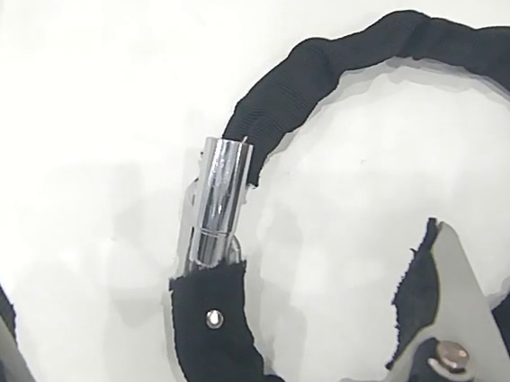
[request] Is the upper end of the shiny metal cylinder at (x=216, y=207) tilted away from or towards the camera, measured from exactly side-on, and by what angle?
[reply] away from the camera by 1 degree
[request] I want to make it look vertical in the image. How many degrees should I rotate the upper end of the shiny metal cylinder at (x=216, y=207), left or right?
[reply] turn it left by 11 degrees
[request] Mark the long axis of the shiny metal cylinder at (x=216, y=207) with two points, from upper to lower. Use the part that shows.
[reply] (x=230, y=139) and (x=202, y=276)
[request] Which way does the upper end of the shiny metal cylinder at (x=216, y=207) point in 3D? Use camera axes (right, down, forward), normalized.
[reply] x=0.19, y=-0.98, z=0.07
